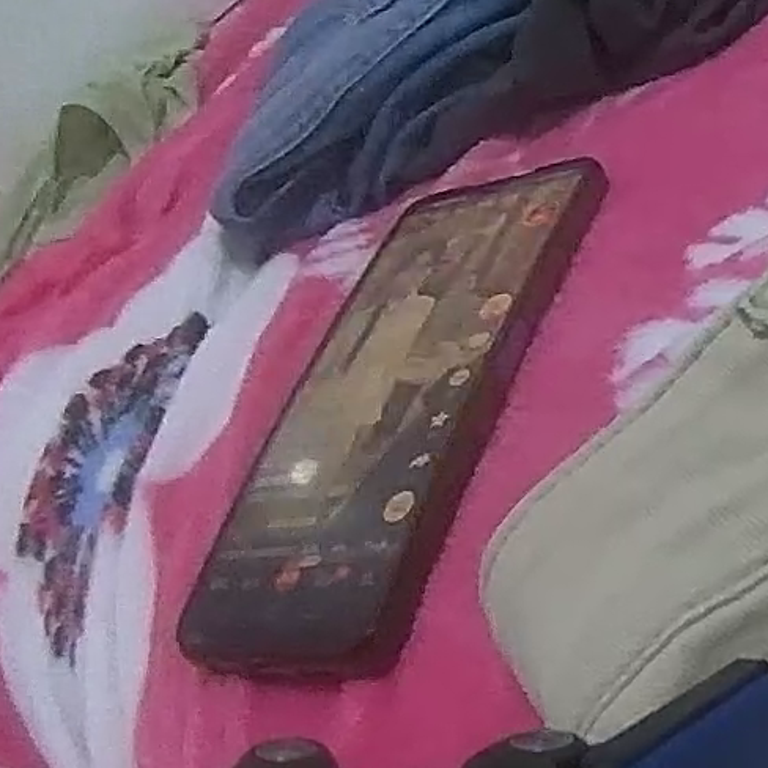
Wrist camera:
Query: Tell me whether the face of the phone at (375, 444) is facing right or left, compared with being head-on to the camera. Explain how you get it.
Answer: Normal (right, down, forward): x=-0.54, y=-0.69, z=-0.49
Result: Left.
